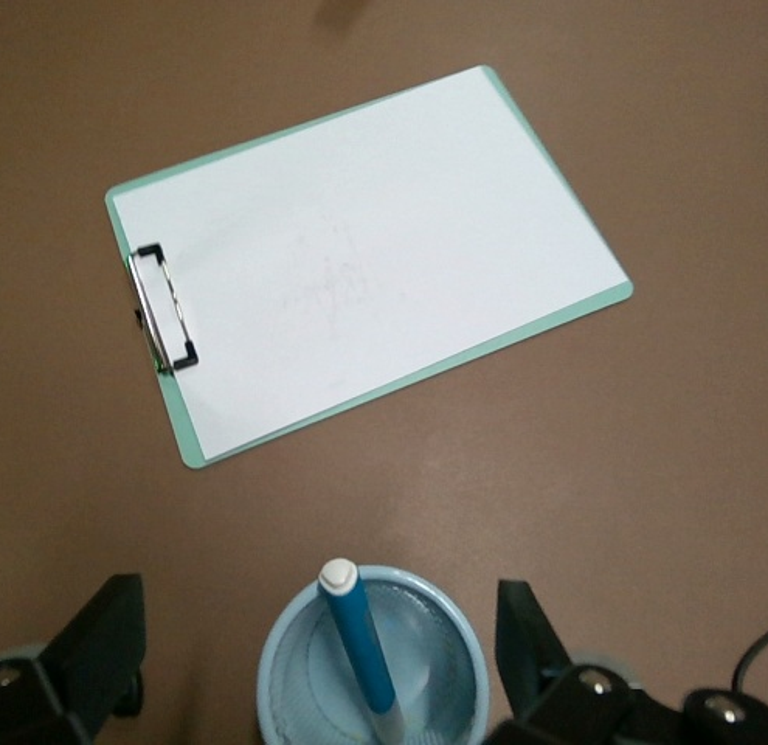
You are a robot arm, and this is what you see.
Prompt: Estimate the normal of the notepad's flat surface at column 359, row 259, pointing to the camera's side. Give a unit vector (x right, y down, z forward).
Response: (0.02, -0.36, -0.93)

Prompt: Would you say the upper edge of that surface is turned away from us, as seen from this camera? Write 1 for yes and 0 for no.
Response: 1

